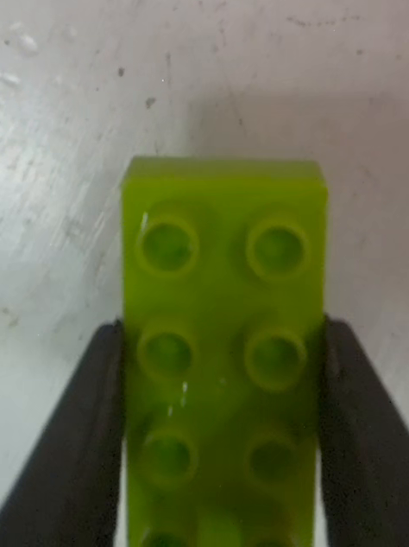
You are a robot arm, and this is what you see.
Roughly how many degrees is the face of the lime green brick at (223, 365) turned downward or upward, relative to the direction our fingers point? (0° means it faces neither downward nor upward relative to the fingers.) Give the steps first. Normal (right, down, forward): x=-0.08, y=0.42, z=-0.90
Fingers: x=0.00, y=-0.75, z=0.66
Result: upward by 23 degrees
